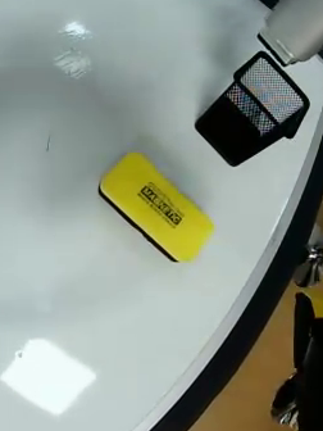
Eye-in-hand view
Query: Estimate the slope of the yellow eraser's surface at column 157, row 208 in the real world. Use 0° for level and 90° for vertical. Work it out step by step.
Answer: Normal (right, down, forward): [0.30, -0.15, -0.94]
Up: [0.32, -0.15, -0.93]
Result: 1°
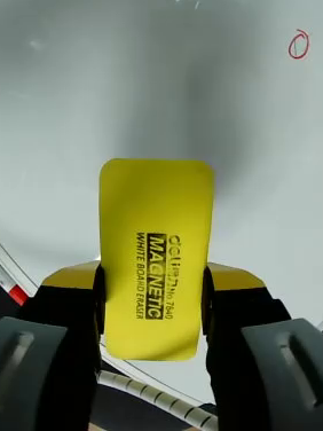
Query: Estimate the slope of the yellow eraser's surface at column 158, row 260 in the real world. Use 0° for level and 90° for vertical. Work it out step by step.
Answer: Normal (right, down, forward): [0.01, 0.18, -0.98]
Up: [0.04, 0.21, -0.98]
Result: 2°
